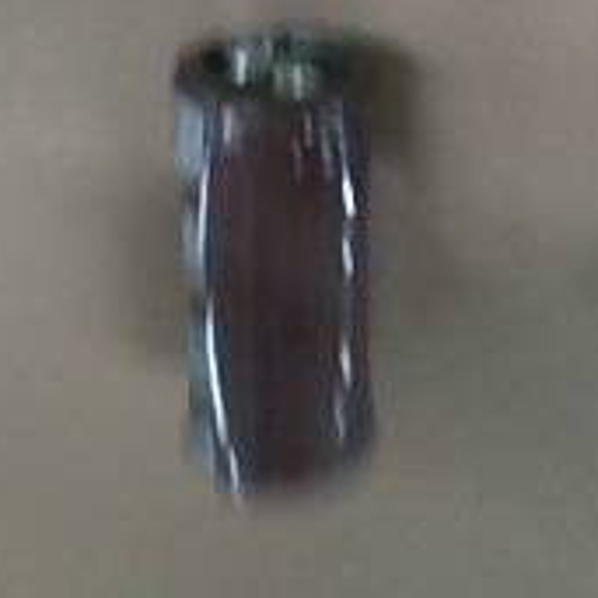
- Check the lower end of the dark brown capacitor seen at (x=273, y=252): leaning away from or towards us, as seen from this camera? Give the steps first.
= Ends: lower (x=284, y=492); upper (x=263, y=30)
Axis, upper to lower (right, down, forward): [0.05, 0.89, 0.46]
Result: away
